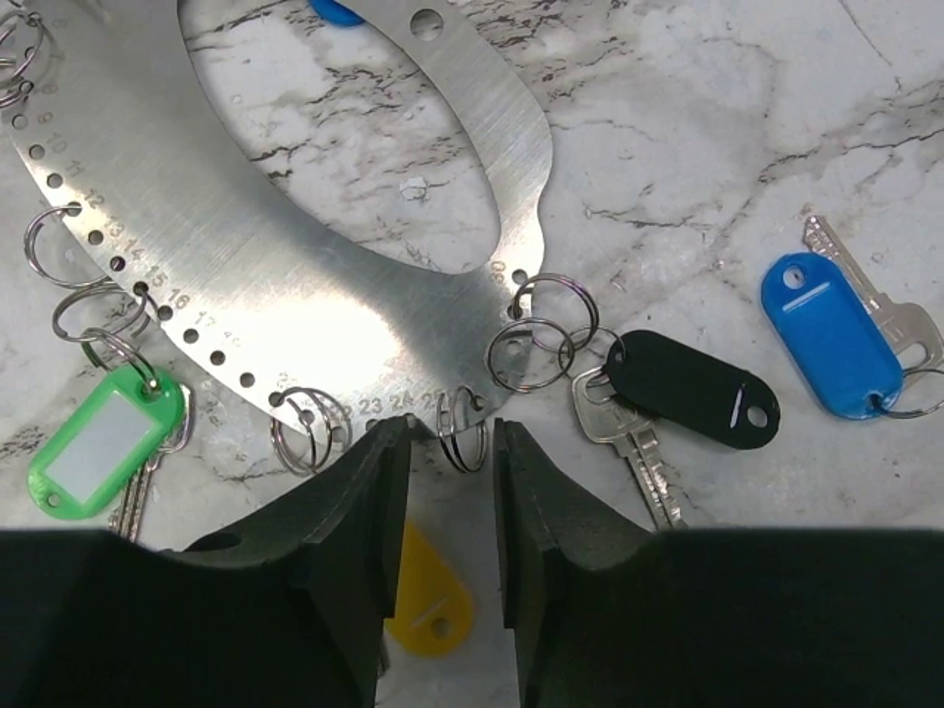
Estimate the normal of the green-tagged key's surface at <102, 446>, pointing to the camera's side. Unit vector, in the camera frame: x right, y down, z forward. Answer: (-0.01, -0.03, -1.00)
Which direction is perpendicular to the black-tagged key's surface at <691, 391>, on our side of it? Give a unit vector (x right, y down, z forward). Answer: (-0.01, -0.18, -0.98)
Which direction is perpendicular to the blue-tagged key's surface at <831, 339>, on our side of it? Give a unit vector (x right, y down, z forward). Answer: (-0.16, -0.07, -0.98)
